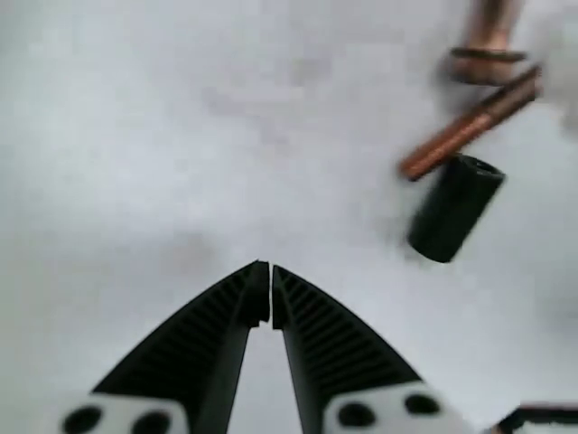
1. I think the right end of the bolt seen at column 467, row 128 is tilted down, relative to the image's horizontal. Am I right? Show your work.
Ends: right column 544, row 73; left column 401, row 176
Result: No
